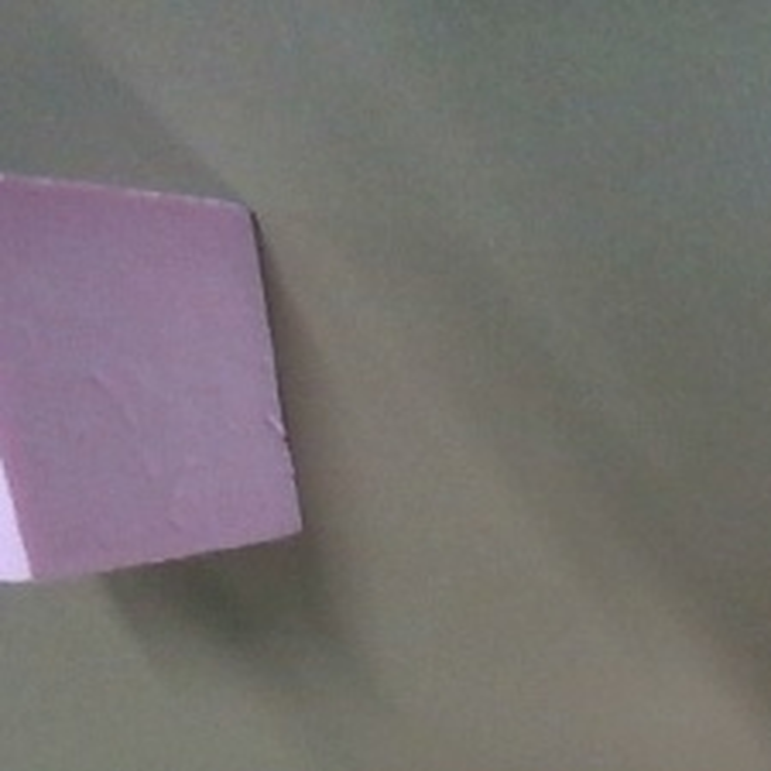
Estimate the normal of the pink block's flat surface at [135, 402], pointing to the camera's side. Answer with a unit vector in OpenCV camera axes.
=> [0.75, -0.02, -0.66]
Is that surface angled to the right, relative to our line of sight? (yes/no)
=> yes
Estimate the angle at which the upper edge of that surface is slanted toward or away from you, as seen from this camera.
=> 1° away
